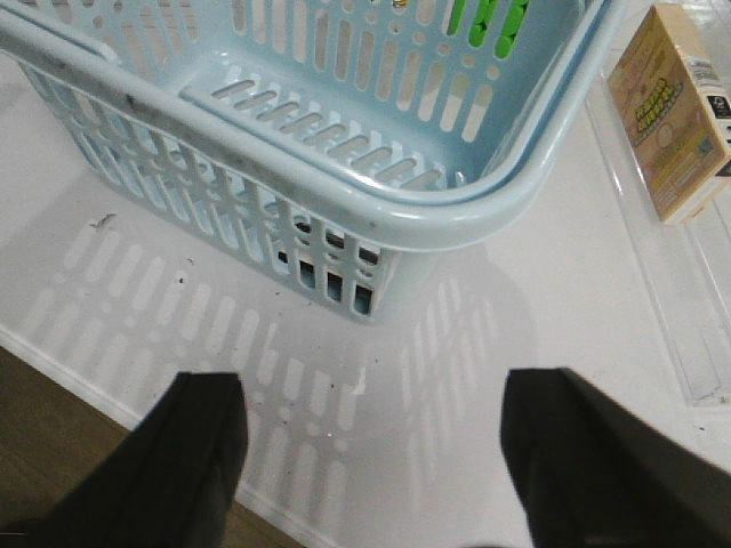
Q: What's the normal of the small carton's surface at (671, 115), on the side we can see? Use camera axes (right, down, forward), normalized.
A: [-0.99, 0.01, -0.13]
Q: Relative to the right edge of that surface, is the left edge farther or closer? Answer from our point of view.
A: farther
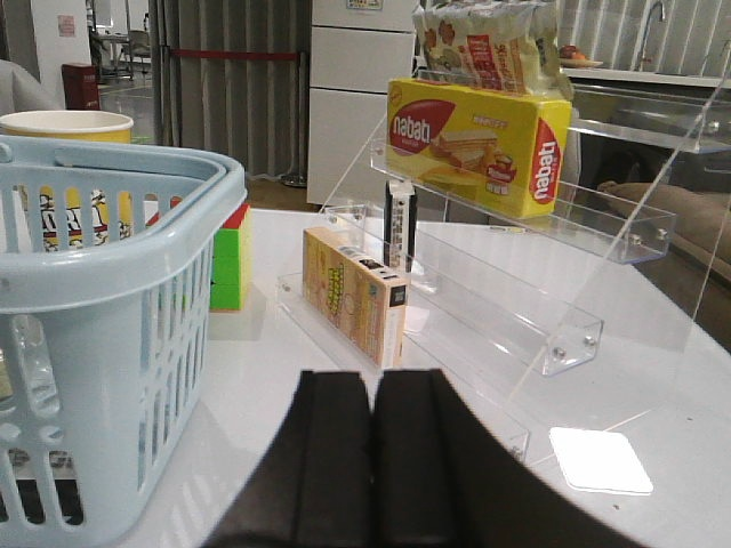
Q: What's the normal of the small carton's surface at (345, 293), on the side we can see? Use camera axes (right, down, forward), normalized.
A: [-0.85, 0.14, -0.51]
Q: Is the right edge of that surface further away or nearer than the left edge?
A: nearer
